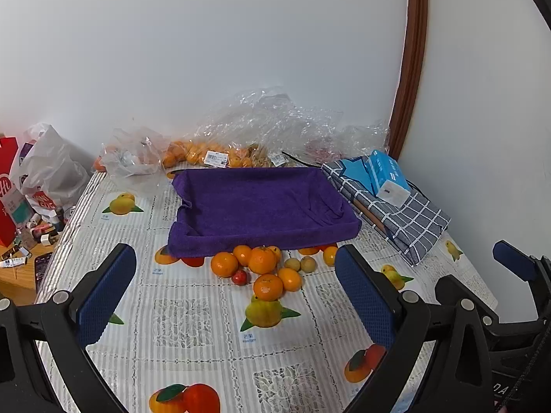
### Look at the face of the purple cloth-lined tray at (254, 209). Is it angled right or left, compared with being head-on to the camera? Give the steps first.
Normal (right, down, forward): x=0.16, y=-0.75, z=-0.64
Result: Right.

